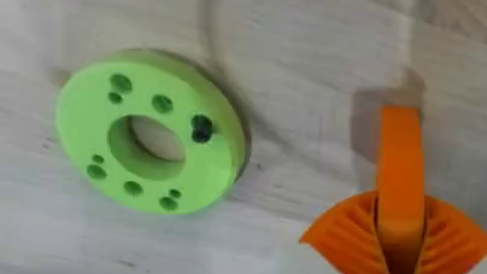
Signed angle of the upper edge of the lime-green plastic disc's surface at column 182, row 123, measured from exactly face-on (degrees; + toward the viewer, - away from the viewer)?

29

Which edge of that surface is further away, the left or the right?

the left edge

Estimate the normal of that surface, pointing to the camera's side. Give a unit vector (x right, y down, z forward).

x=-0.28, y=0.46, z=-0.84

